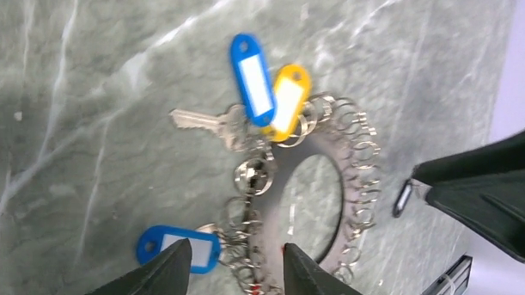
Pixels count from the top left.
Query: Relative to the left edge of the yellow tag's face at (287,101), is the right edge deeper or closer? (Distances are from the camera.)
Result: Deeper
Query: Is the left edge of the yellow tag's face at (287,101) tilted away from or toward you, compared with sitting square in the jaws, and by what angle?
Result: Toward by 25°
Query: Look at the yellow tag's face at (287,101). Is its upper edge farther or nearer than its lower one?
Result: Farther
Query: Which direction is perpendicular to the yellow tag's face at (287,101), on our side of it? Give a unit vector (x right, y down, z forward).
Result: x=0.46, y=-0.12, z=-0.88
